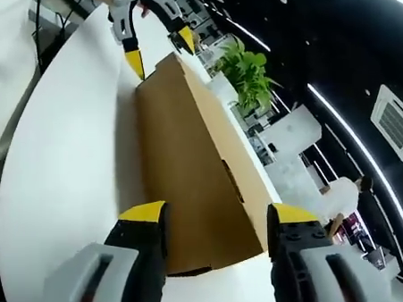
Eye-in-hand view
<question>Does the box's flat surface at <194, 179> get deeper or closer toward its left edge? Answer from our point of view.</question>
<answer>deeper</answer>
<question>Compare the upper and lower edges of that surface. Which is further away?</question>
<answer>the upper edge</answer>
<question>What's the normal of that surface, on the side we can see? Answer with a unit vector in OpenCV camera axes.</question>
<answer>[-0.58, -0.32, -0.75]</answer>
